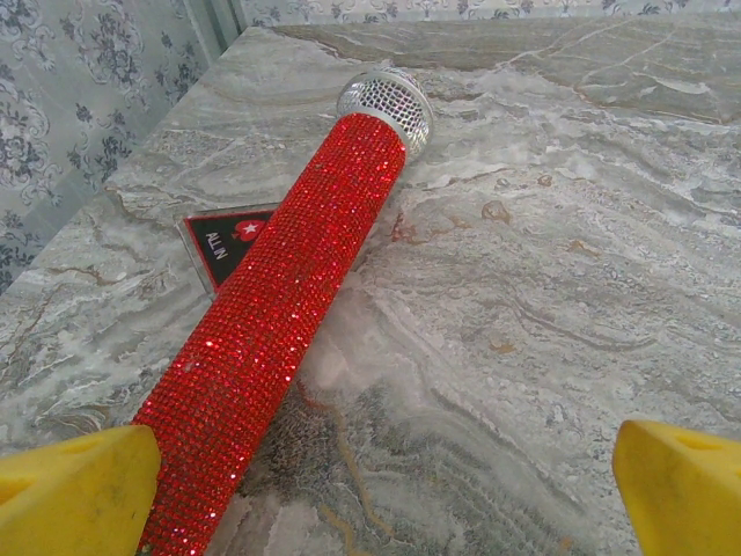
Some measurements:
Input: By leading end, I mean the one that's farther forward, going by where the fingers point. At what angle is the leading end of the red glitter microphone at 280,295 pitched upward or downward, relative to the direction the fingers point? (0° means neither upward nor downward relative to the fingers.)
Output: 30° up
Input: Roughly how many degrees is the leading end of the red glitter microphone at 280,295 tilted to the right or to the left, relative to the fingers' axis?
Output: 23° right
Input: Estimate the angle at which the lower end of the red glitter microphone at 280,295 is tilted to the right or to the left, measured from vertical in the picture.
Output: 30° left
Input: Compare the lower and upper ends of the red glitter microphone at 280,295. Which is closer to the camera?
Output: lower
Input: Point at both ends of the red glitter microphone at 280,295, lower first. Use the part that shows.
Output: 133,550 and 409,76
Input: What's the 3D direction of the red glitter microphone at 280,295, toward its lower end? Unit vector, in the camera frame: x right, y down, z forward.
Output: (-0.36, 0.77, -0.52)
